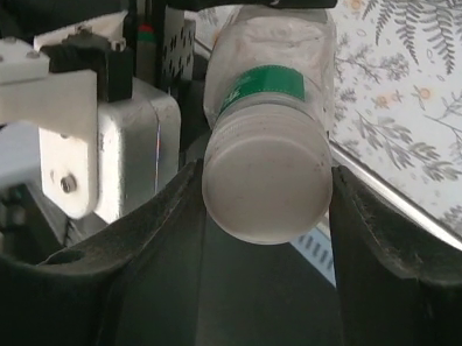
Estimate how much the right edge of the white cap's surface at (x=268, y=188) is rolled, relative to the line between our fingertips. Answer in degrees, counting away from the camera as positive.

1

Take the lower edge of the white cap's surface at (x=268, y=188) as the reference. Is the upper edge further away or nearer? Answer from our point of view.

Nearer.

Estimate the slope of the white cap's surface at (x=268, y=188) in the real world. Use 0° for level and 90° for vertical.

45 degrees.

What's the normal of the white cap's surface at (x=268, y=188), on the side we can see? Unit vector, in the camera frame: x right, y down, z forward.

(-0.08, 0.41, -0.91)

